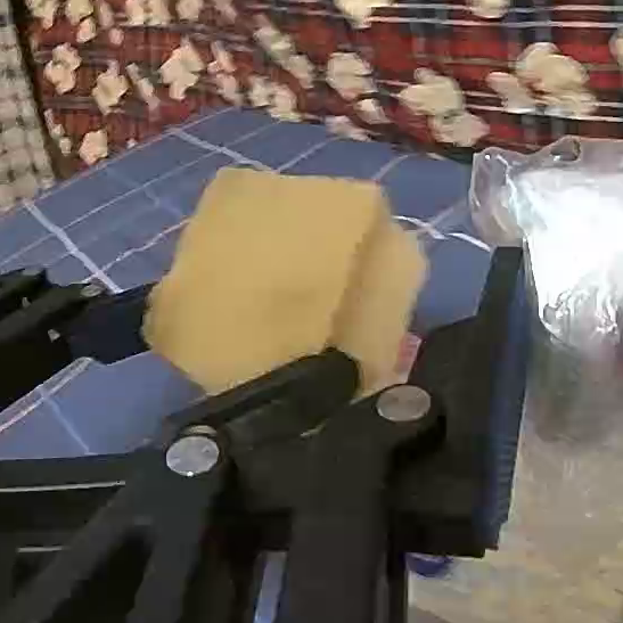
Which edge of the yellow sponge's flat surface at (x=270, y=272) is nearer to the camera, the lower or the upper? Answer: lower
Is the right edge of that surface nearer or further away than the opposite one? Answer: nearer
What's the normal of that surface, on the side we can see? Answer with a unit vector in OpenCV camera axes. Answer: x=-0.43, y=-0.41, z=-0.81
